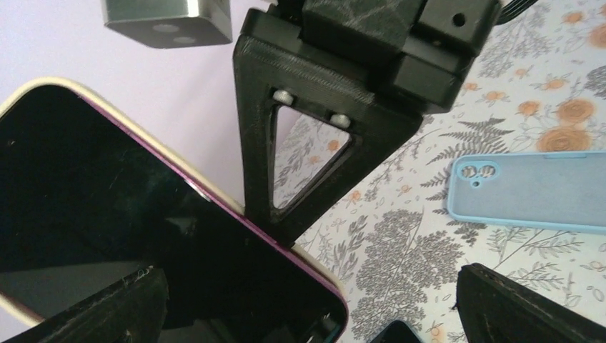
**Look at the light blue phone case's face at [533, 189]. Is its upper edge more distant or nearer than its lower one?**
More distant.

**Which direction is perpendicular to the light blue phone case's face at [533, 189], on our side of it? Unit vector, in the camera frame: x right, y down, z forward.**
x=-0.56, y=-0.49, z=-0.67

